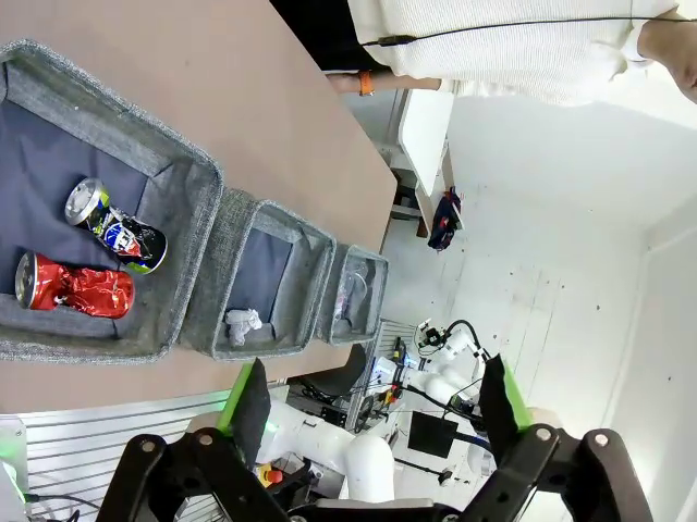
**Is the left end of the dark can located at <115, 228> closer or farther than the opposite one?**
Closer.

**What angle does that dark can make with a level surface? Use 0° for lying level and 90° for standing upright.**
12 deg.

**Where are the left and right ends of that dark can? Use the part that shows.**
<72, 190> and <160, 264>

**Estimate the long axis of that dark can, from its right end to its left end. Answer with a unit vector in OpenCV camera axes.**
[-0.42, -0.55, -0.73]

